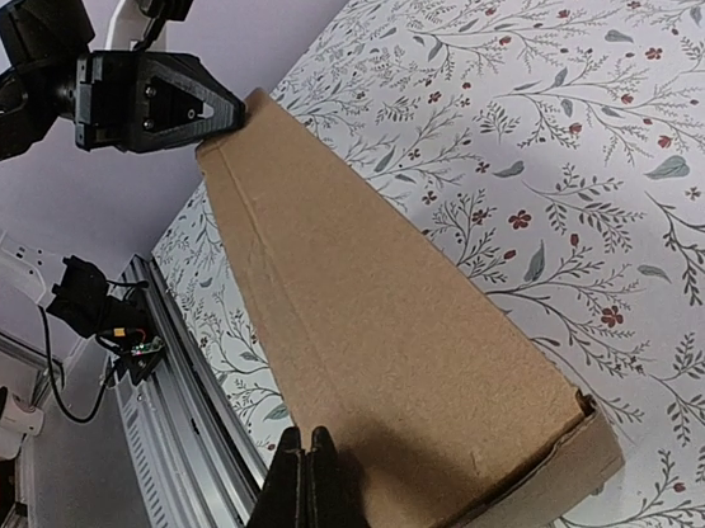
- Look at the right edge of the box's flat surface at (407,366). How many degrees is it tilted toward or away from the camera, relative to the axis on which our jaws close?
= 40° toward the camera
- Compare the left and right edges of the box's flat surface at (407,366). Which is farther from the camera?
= the left edge
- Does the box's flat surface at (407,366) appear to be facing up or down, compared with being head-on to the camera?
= up
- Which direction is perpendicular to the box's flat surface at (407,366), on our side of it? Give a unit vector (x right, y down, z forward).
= [-0.58, -0.47, -0.66]
